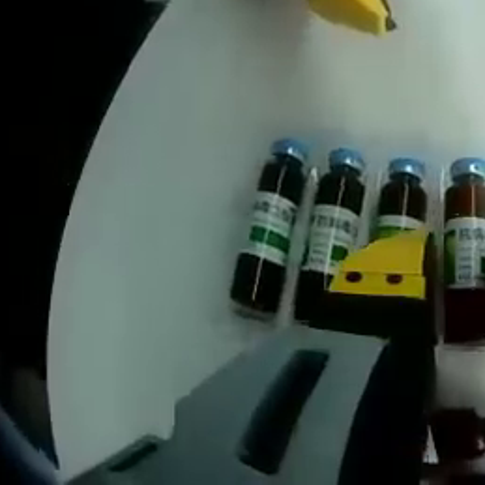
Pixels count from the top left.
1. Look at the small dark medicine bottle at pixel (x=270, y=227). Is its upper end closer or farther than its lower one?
Farther.
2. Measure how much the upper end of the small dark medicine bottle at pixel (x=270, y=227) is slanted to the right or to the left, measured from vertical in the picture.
To the right by 14 degrees.
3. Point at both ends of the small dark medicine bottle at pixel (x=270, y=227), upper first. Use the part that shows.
(x=295, y=140) and (x=252, y=314)
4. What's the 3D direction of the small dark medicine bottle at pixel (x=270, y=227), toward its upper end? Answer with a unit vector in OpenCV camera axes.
x=0.30, y=-0.92, z=0.24
